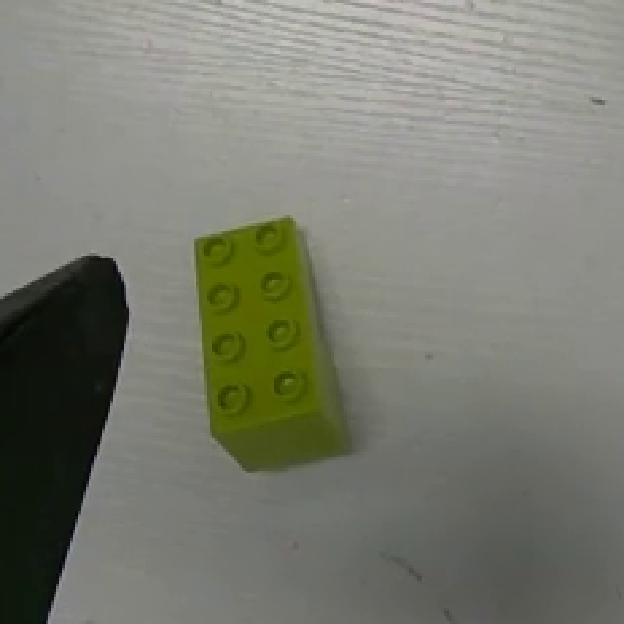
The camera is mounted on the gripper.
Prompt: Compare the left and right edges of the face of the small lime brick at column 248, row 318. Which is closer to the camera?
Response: Right

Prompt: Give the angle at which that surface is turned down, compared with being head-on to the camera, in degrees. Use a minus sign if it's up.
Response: -23

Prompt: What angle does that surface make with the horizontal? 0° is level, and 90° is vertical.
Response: 29 degrees

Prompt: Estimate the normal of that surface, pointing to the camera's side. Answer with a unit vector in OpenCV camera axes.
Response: [-0.23, -0.38, -0.90]

